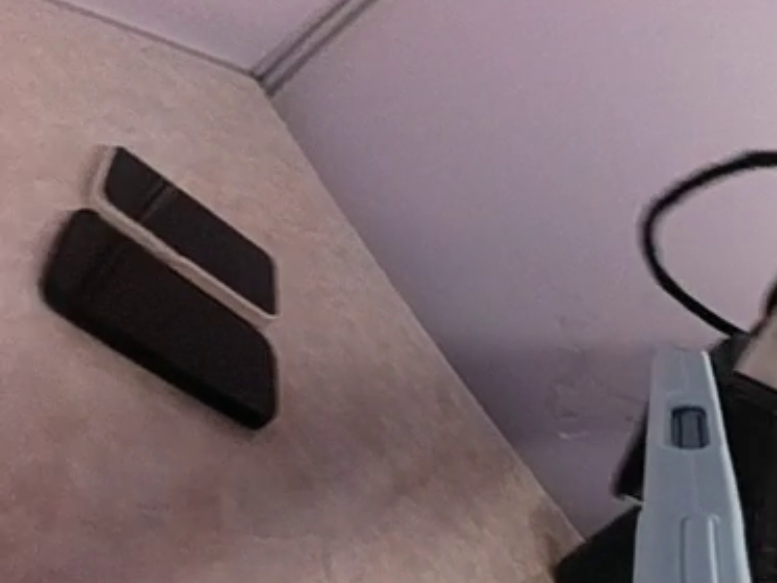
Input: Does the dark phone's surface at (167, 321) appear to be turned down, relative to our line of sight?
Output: No
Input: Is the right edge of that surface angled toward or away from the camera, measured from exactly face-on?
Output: Away
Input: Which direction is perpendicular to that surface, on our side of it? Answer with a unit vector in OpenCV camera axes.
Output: [0.72, -0.60, -0.34]
